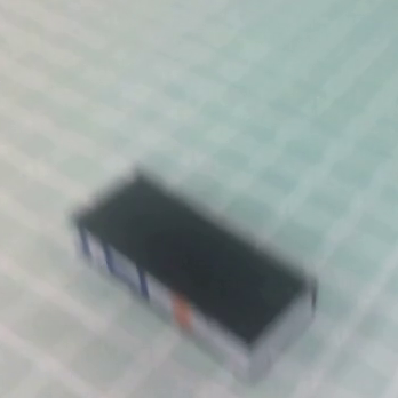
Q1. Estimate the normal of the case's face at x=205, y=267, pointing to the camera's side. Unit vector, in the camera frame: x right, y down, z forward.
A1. x=-0.06, y=-0.69, z=-0.72

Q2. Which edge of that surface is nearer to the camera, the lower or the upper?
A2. lower

